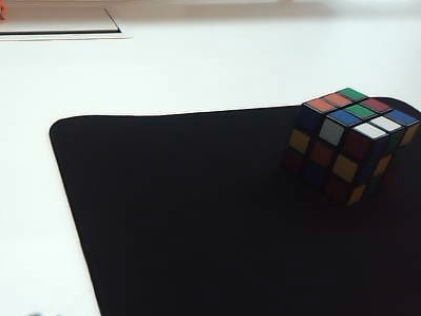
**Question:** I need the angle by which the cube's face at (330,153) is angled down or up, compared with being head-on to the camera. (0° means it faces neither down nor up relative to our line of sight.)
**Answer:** 18 degrees down

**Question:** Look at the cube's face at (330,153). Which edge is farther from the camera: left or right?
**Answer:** The left edge

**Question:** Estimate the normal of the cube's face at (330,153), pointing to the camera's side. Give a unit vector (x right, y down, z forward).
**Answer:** x=-0.70, y=0.27, z=-0.66

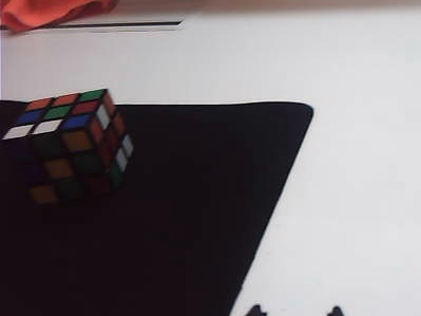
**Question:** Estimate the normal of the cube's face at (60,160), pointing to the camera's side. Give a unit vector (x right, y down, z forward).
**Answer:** x=-0.06, y=0.57, z=-0.82

